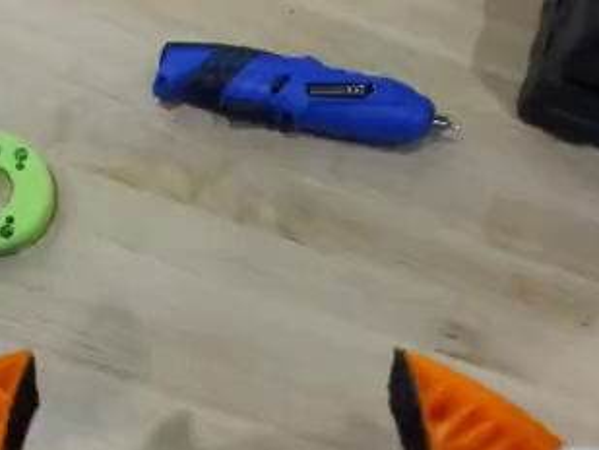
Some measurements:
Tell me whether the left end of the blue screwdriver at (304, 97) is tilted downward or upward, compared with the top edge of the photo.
Upward.
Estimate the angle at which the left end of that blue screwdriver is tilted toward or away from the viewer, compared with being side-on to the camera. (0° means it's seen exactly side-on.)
3° toward the viewer.
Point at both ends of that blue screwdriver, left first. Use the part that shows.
(156, 65) and (456, 130)
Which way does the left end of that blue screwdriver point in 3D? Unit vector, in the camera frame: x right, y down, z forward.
(-0.97, -0.22, -0.09)
